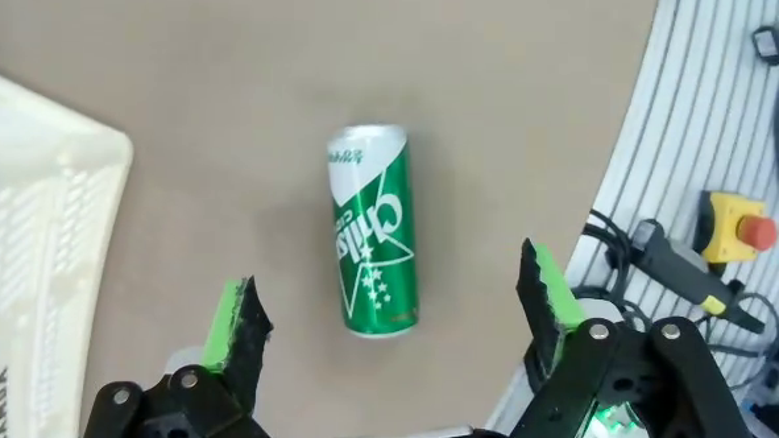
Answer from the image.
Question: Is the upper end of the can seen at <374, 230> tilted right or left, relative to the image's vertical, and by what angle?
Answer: 4 degrees left

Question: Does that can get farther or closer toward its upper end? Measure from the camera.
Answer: closer

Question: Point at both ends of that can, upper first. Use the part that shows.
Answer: <367, 125> and <381, 336>

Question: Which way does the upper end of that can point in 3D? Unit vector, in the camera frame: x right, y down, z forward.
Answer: [-0.06, -0.98, -0.20]

